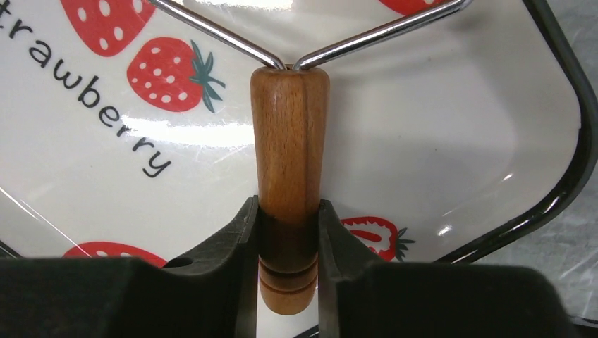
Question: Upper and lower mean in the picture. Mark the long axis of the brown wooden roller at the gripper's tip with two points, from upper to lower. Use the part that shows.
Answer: (x=288, y=67) and (x=289, y=314)

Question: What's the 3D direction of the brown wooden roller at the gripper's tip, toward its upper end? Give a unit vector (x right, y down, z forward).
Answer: (0.01, -0.92, -0.40)

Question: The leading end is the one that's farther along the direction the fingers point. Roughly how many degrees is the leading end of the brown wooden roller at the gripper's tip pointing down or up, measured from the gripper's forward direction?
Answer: Up by 63 degrees.

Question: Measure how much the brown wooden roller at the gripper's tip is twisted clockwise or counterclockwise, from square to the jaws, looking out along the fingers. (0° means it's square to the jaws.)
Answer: Clockwise by 1 degree.

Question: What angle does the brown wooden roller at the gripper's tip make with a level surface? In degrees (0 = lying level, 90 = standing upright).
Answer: 1 degree.

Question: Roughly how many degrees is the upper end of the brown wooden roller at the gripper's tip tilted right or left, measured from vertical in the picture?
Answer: 0 degrees.

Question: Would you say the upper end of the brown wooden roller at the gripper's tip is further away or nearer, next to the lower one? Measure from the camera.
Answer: Nearer.

